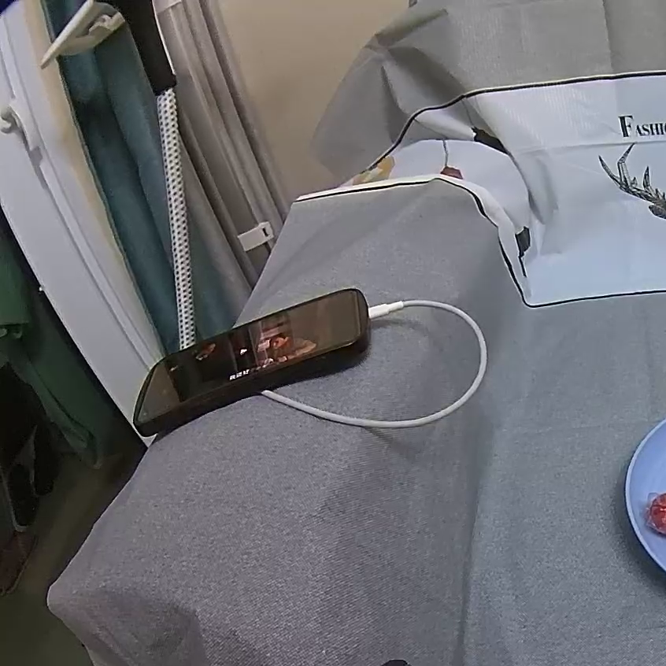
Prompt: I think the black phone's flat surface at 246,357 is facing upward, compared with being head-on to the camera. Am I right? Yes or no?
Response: yes

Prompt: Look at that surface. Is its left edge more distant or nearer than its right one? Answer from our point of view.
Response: more distant

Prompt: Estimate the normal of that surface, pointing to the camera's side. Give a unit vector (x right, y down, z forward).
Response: (-0.30, -0.82, -0.49)

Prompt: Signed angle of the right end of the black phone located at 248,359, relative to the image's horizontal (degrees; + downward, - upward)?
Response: -20

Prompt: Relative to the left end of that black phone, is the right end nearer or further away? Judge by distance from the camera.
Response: nearer

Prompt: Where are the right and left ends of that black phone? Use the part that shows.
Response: 372,320 and 129,407

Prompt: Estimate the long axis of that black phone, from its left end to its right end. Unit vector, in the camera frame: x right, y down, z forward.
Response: (0.96, -0.25, -0.15)

